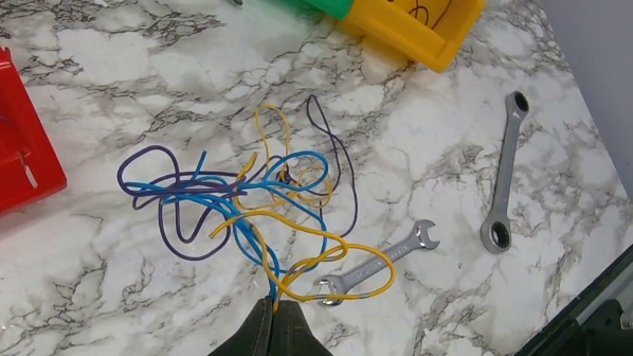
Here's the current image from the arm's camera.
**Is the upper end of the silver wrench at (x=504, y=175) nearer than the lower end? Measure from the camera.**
nope

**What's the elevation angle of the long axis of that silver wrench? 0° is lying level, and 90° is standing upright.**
1°

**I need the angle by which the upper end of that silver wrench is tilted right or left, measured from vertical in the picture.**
right by 10°

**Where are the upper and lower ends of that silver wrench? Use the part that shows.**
(x=518, y=91) and (x=491, y=253)

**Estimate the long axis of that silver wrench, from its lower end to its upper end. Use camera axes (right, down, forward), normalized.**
[0.32, -0.73, 0.60]

